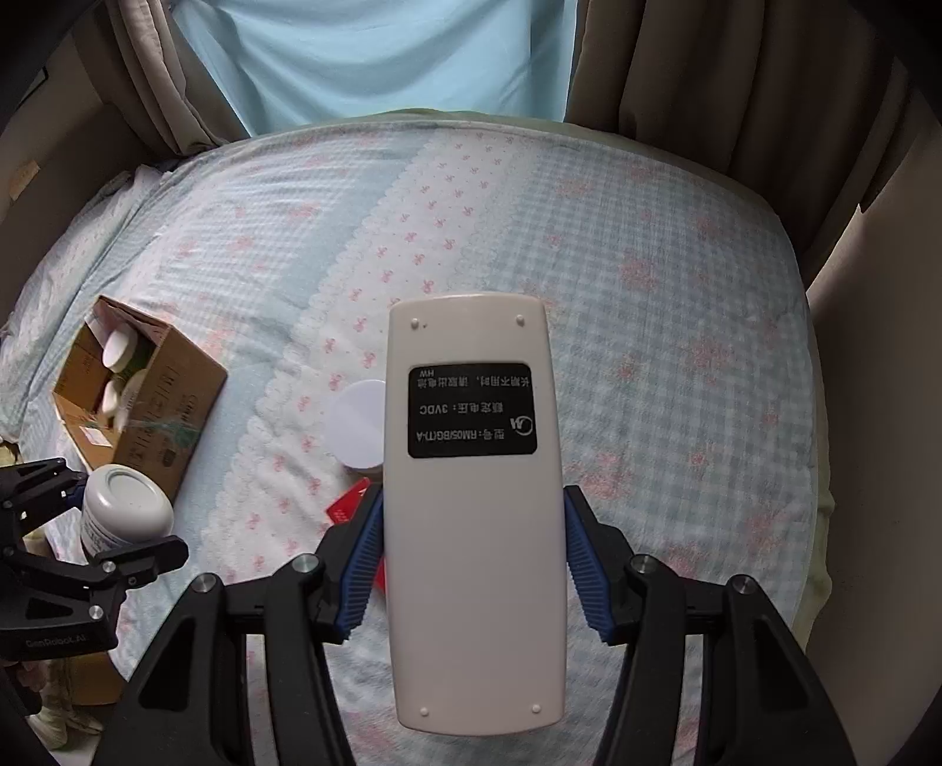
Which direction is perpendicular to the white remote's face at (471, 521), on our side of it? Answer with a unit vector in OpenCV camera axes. (-0.04, -0.39, -0.92)
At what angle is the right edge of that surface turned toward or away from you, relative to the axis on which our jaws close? 3 degrees toward.
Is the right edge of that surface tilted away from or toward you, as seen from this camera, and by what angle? 2 degrees toward.
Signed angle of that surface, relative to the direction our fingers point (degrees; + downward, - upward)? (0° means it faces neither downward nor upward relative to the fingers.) -36
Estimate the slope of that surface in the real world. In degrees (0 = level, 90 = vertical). 5 degrees.
